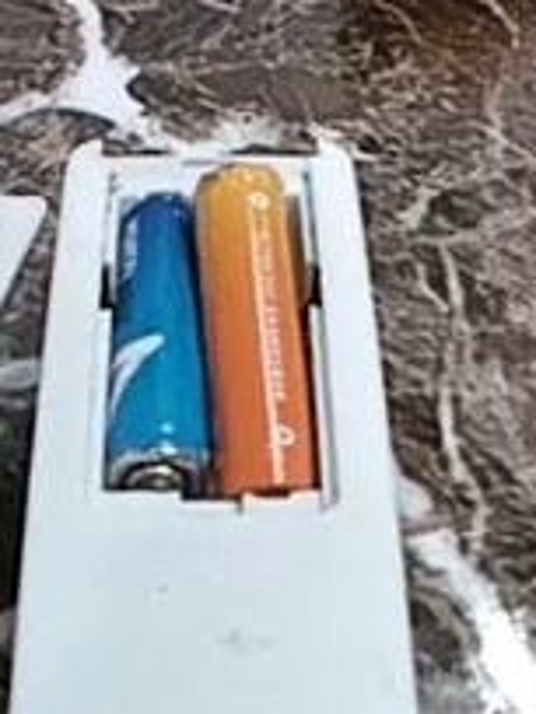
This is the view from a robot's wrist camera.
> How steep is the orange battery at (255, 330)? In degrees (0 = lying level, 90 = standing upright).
7°
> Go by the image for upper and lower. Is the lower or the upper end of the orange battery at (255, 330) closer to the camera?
lower
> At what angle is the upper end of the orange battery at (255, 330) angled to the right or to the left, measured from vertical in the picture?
6° left
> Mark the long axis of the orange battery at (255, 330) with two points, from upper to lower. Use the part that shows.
(238, 165) and (271, 494)
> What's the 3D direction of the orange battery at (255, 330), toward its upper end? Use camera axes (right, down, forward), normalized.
[-0.08, -0.80, 0.60]
